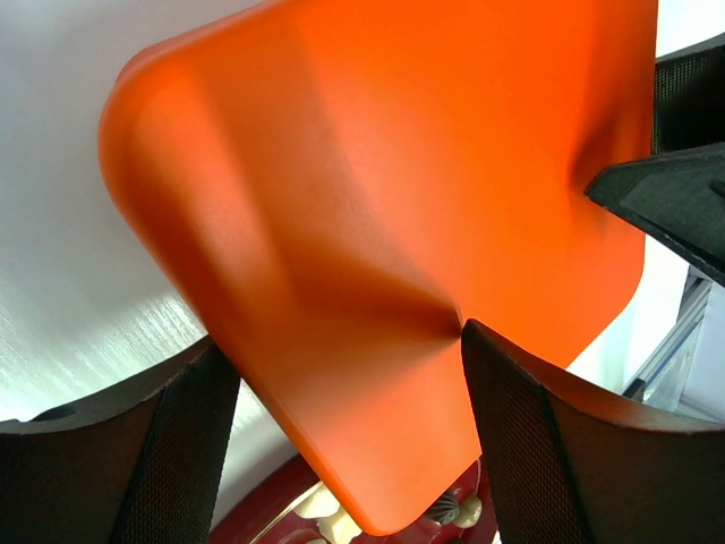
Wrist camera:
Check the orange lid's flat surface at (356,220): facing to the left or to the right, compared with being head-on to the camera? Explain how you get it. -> Normal (right, down, forward): (0.54, 0.31, -0.78)
Result: to the right
